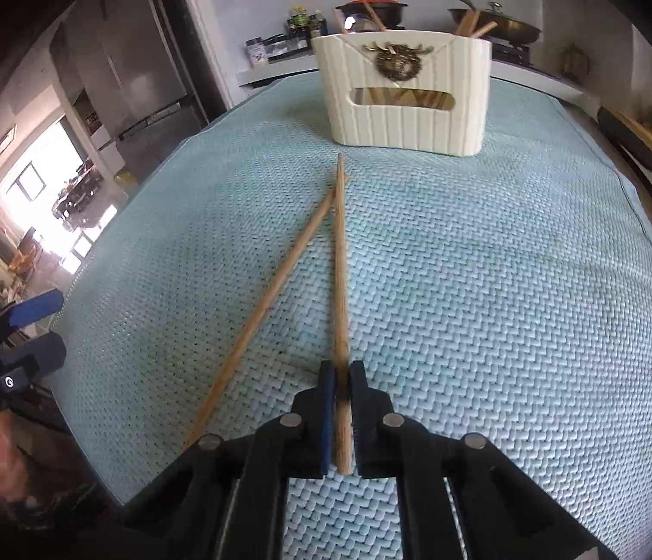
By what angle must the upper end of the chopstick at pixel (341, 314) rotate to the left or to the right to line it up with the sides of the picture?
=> turn it to the right by 1 degree
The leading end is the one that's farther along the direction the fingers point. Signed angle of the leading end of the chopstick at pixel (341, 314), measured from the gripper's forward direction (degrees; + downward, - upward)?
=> -45
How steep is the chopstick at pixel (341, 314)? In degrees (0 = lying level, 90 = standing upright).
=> 1 degree
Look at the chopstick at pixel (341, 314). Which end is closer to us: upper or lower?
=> the lower end
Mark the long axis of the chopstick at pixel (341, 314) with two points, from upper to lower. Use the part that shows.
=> (338, 153) and (343, 474)
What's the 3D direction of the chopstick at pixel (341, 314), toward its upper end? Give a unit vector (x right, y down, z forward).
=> [0.02, -0.83, 0.56]
